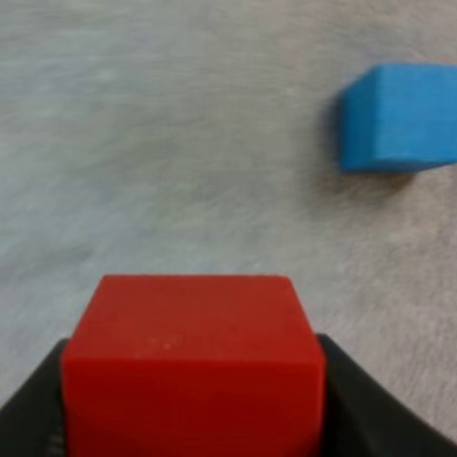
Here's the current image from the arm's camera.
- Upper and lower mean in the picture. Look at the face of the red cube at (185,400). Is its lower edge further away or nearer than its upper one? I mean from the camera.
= Further away
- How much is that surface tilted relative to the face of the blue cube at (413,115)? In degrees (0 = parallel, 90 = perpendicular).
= 15°
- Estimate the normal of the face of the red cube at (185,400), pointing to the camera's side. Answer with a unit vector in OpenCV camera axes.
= (0.06, 0.22, -0.97)
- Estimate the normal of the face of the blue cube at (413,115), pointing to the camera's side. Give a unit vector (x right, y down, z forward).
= (0.17, -0.02, -0.98)
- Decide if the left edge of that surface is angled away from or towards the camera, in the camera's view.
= Towards the camera
